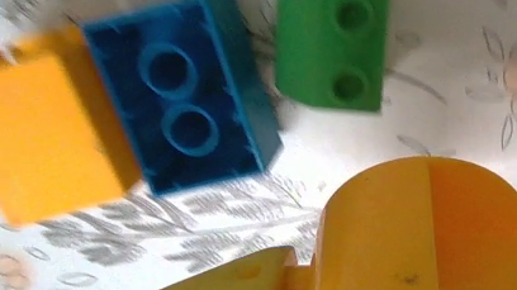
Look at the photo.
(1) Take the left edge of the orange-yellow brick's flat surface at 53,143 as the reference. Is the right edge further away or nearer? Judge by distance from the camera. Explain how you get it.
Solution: Normal (right, down, forward): x=-0.22, y=0.37, z=-0.90
Result: nearer
